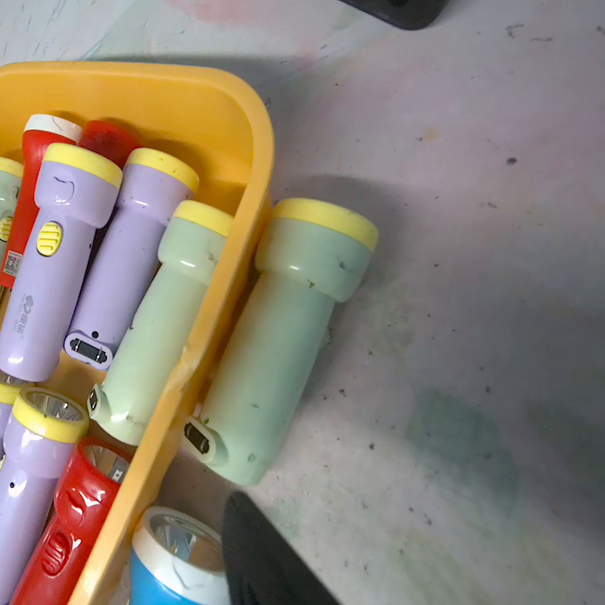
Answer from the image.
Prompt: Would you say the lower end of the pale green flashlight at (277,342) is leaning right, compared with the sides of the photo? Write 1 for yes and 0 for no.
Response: 0

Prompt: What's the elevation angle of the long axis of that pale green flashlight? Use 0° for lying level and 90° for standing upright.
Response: 4 degrees.

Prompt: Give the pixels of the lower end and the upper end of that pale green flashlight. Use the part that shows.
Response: (220,476) and (336,205)

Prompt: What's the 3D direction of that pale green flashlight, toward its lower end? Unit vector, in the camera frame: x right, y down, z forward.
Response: (-0.38, 0.92, -0.11)

